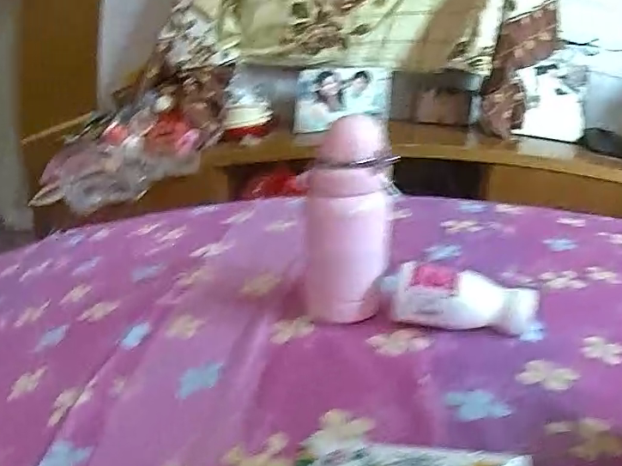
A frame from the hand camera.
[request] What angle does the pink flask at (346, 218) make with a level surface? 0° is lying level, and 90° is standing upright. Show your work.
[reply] Ends: upper (353, 113); lower (344, 324)
Axis, lower to upper (right, down, forward): x=-0.04, y=-0.97, z=-0.26
Up: x=-0.05, y=-0.94, z=-0.34
Result: 85 degrees
